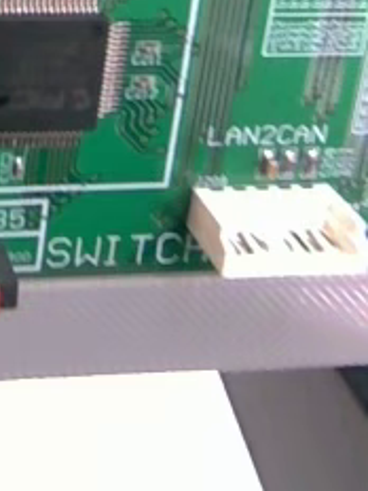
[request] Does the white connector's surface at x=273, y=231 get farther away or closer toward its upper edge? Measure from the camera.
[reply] farther away
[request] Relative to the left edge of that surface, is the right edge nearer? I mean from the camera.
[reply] no
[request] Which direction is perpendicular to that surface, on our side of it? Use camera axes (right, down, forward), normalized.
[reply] x=0.44, y=-0.38, z=-0.81
